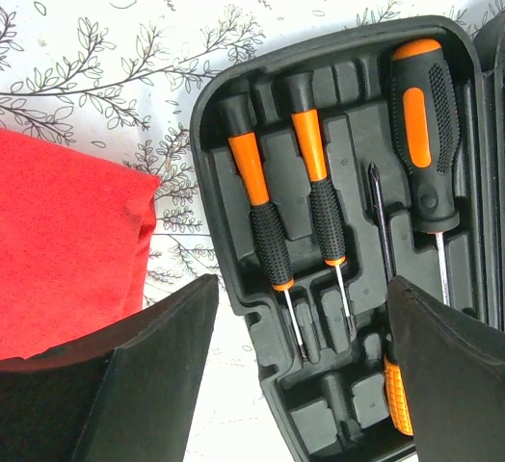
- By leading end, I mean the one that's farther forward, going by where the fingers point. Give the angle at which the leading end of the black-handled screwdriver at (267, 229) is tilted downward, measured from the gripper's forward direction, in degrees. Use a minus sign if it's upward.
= -61
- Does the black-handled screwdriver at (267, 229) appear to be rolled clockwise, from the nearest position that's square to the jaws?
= No.
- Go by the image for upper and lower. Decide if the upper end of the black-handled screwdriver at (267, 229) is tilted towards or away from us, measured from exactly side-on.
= Towards.
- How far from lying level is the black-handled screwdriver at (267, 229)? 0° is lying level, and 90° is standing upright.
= 1°.
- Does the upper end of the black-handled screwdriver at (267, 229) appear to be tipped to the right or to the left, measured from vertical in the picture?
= Left.
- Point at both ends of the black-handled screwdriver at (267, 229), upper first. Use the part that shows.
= (229, 96) and (304, 358)
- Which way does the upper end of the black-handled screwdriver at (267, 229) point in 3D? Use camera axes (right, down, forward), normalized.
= x=-0.27, y=-0.91, z=-0.31
